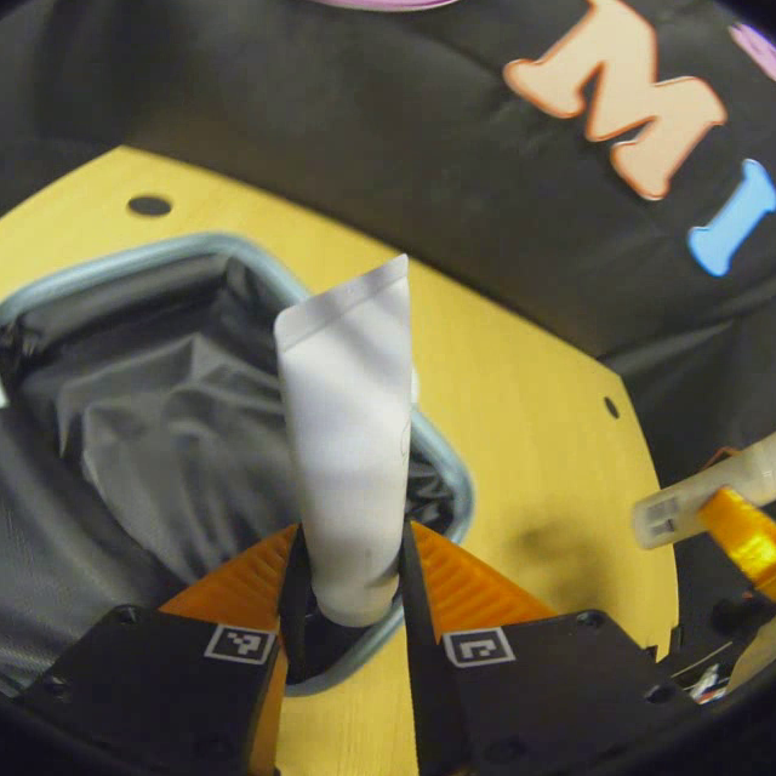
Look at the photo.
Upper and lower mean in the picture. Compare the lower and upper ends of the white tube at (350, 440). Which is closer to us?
The upper end
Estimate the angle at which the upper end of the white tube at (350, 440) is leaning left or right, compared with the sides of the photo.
Left by 1 deg
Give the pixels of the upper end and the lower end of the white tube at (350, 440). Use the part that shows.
(348, 254) and (355, 626)
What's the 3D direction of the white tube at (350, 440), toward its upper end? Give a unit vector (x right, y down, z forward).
(0.02, -0.92, -0.38)
